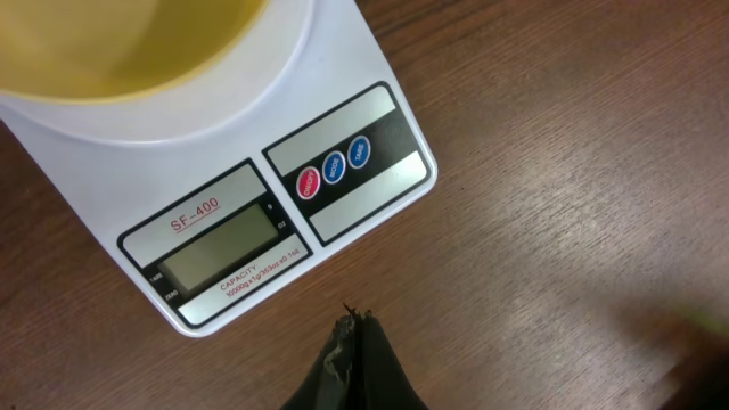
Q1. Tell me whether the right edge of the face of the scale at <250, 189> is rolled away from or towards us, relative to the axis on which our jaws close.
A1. away

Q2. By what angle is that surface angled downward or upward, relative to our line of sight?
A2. 8° down

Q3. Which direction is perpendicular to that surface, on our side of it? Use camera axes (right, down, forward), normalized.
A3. [0.27, 0.18, -0.95]

